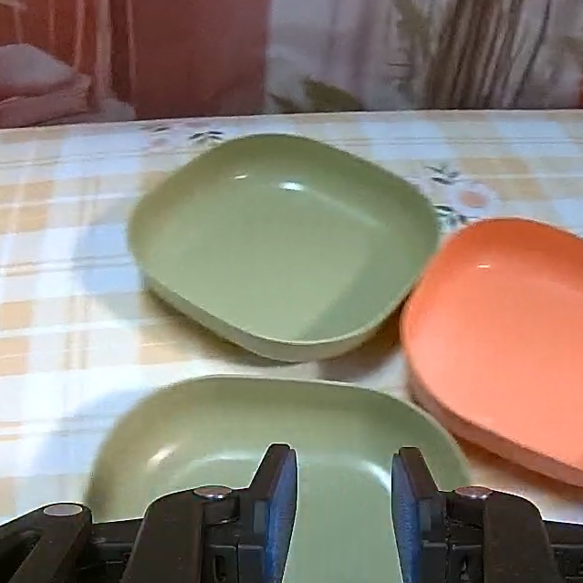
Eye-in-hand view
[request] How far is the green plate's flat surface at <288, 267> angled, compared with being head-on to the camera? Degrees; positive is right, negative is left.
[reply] 5
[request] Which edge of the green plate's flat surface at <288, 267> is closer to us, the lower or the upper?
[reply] Lower.
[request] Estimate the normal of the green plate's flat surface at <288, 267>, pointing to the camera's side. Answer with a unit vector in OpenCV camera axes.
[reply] x=0.07, y=-0.63, z=-0.77
